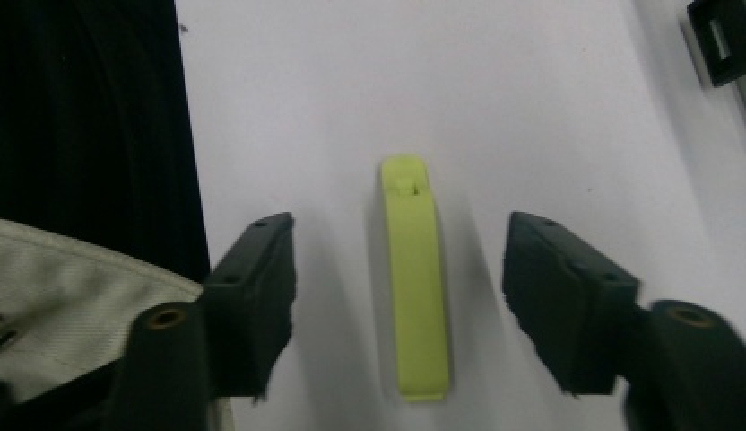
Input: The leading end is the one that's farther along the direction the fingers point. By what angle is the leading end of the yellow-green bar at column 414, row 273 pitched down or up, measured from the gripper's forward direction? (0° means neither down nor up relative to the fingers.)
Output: 66 deg up
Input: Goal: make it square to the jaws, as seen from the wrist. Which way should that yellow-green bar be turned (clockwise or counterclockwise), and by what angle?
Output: turn it 5 deg clockwise
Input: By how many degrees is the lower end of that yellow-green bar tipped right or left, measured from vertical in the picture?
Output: 5 deg right
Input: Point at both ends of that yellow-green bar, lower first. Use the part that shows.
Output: column 426, row 400 and column 404, row 156
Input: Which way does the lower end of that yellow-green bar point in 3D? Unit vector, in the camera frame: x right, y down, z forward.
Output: [0.08, 0.99, -0.10]
